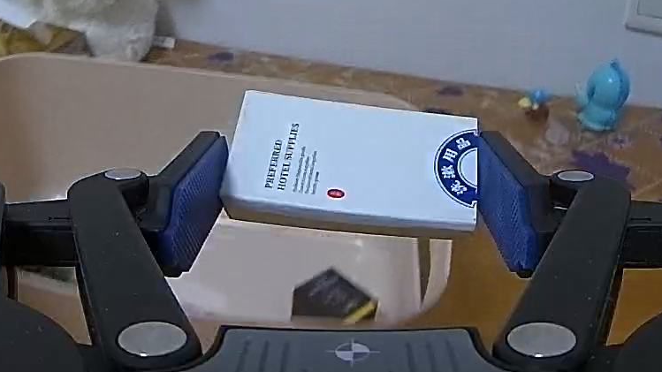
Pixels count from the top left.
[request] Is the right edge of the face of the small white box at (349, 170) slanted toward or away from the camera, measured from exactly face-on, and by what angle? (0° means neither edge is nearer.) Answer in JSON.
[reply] {"direction": "away", "degrees": 4}
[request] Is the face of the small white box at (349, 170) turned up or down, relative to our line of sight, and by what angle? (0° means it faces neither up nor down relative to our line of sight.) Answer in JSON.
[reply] {"direction": "up", "degrees": 25}
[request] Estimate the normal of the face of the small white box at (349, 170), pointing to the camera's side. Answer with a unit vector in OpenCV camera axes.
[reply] (0.04, -0.40, -0.91)
